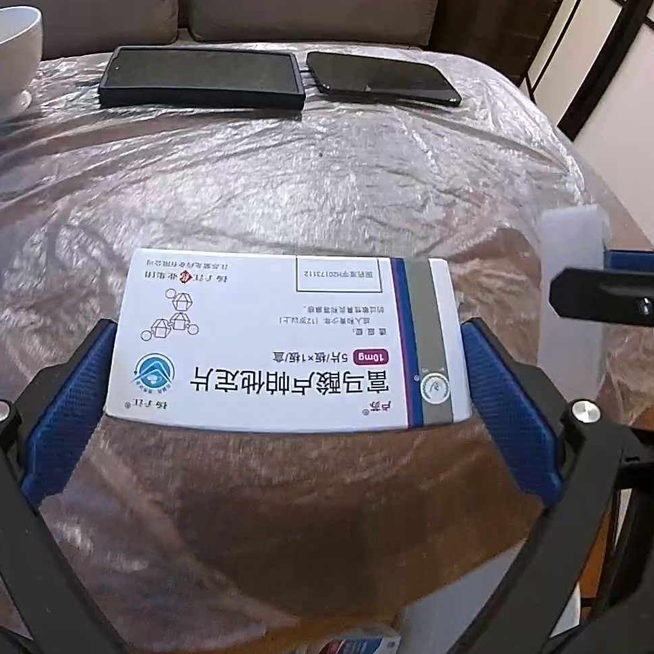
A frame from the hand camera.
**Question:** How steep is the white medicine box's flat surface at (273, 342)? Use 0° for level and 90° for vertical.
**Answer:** 7 degrees

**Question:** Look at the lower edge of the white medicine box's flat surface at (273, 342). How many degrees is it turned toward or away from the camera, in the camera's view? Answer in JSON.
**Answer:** {"direction": "toward", "degrees": 19}

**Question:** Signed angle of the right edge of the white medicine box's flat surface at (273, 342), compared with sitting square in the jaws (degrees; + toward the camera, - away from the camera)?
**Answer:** -3

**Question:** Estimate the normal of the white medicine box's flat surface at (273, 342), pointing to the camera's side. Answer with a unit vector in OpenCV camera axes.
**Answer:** [0.15, -0.35, -0.92]

